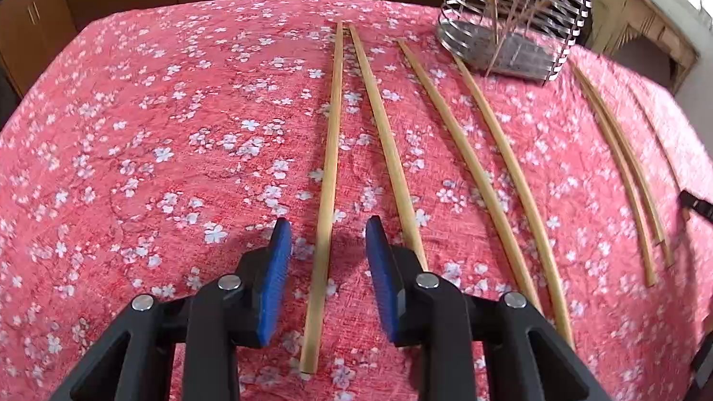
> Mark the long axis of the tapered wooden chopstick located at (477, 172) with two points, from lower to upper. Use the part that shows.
(534, 313) and (399, 40)
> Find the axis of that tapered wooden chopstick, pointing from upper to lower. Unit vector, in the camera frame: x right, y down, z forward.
[0.21, 0.86, -0.47]
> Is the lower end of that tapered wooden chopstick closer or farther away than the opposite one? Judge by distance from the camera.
closer
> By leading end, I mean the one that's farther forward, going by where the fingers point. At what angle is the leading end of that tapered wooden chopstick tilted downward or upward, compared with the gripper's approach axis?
36 deg upward
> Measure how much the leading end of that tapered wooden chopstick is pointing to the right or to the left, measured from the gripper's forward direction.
11 deg to the left
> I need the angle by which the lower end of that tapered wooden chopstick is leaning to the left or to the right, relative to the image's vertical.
26 deg to the right
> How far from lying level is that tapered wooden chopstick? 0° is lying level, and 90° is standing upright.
0 deg
